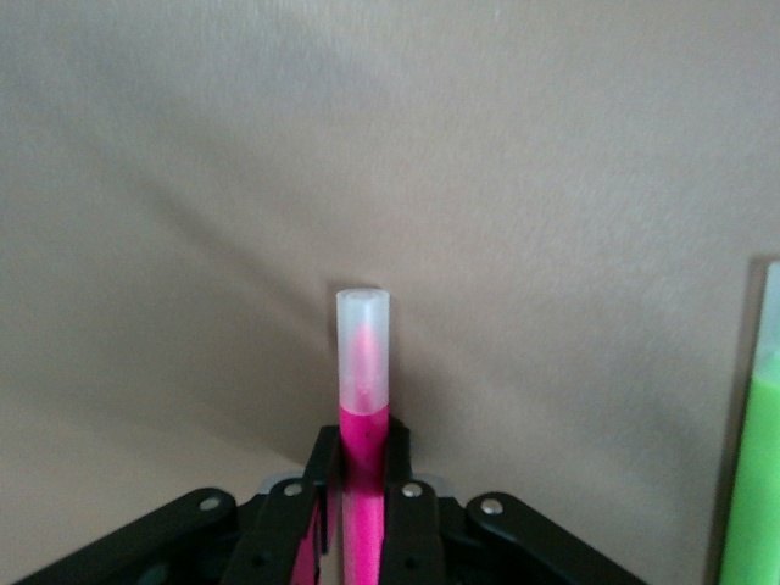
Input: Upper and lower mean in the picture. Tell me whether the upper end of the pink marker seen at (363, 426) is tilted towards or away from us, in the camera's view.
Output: towards
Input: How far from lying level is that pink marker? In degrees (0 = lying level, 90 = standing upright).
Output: 3°
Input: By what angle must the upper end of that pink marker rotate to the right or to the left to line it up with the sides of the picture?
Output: turn it right by 1°
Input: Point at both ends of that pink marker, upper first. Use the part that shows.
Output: (361, 289) and (365, 584)
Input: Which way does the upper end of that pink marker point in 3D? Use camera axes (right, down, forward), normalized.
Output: (0.00, -0.98, -0.19)
